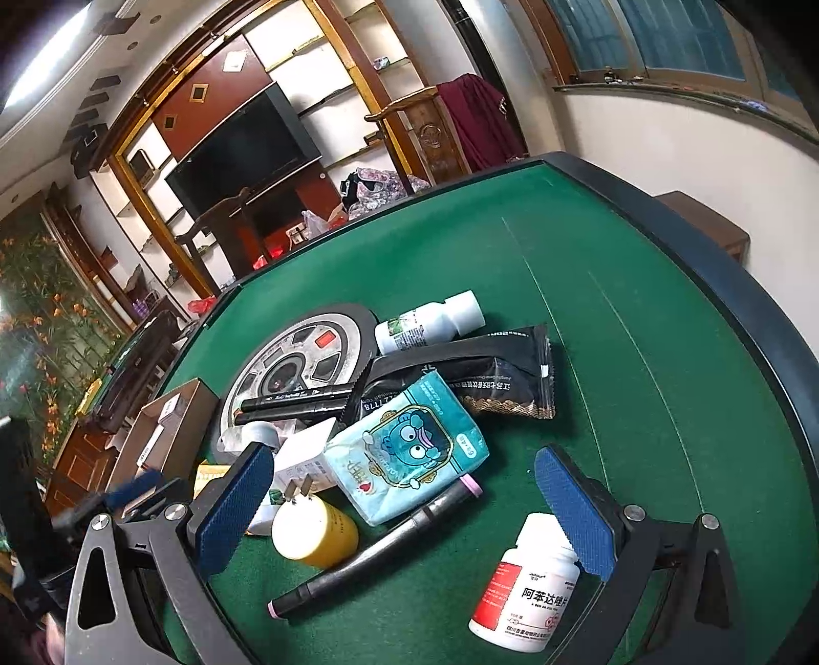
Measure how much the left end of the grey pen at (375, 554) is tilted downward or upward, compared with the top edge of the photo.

down by 33°

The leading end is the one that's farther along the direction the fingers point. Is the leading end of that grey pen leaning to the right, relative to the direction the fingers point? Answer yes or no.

yes

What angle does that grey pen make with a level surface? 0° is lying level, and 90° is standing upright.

1°

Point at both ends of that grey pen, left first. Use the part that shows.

(268, 613) and (475, 480)

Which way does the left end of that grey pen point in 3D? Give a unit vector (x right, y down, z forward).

[-0.77, 0.61, -0.18]

